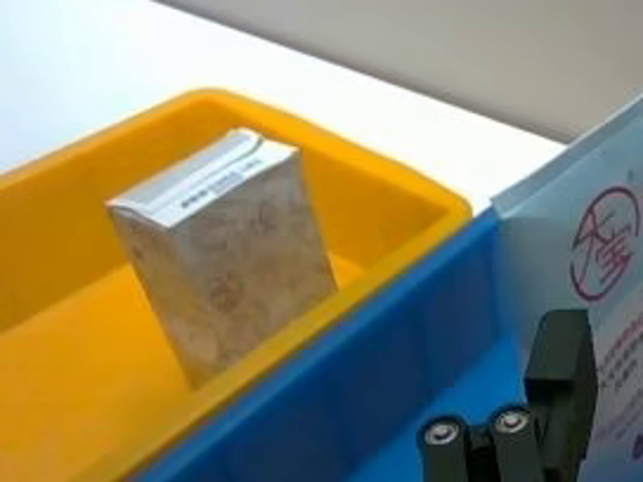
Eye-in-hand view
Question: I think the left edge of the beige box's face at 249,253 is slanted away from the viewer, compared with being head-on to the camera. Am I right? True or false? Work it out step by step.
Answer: Normal (right, down, forward): [0.67, 0.32, -0.68]
Result: False

